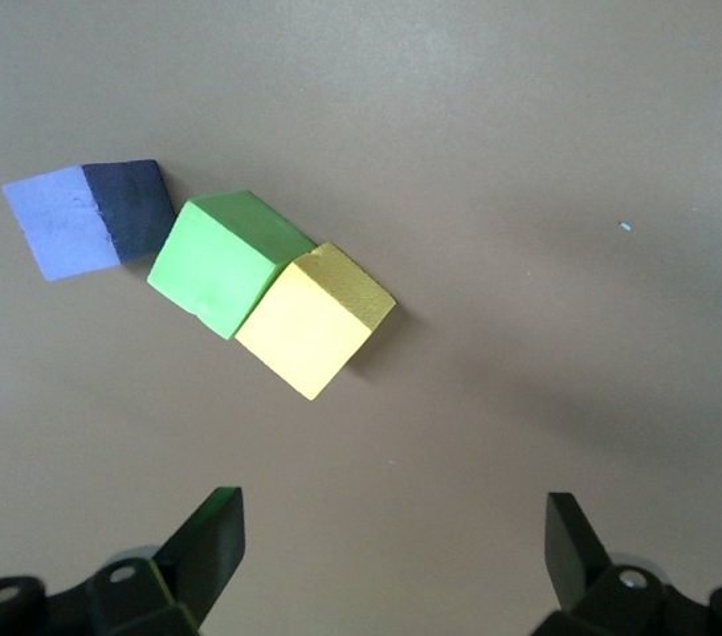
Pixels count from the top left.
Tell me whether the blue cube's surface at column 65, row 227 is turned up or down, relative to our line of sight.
Down.

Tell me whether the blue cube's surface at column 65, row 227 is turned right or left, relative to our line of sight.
Left.

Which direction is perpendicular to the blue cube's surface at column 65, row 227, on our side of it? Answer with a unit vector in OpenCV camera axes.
(-0.30, 0.34, -0.89)

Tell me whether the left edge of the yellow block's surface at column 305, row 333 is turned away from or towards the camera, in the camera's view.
Away.

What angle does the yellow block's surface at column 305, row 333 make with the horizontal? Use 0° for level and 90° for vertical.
1 deg.

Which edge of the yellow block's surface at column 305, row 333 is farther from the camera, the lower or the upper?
Lower.

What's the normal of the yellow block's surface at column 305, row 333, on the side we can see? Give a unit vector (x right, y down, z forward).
(-0.31, 0.33, -0.89)

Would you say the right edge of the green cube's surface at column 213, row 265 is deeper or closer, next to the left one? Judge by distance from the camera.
Closer.

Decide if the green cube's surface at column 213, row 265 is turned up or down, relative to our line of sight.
Down.

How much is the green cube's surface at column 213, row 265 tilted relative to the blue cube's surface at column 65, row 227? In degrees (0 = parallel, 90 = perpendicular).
2 deg.

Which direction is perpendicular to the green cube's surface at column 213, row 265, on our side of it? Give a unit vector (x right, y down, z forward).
(-0.28, 0.35, -0.89)

